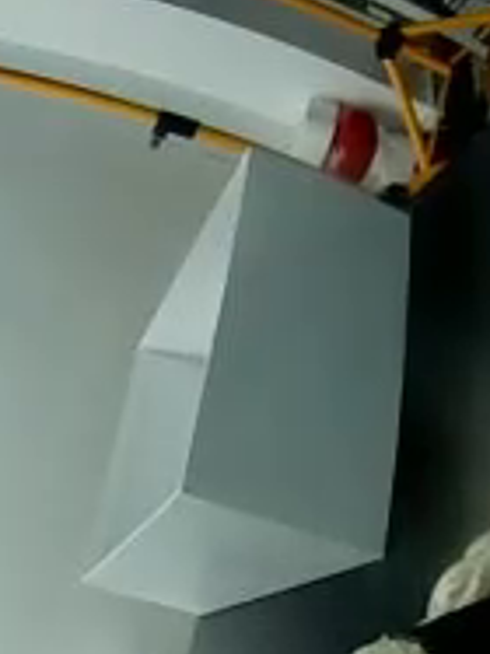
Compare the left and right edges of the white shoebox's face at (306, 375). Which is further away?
The right edge
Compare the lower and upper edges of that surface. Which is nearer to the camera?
The lower edge
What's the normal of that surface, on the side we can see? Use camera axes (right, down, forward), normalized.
x=0.39, y=-0.44, z=-0.81
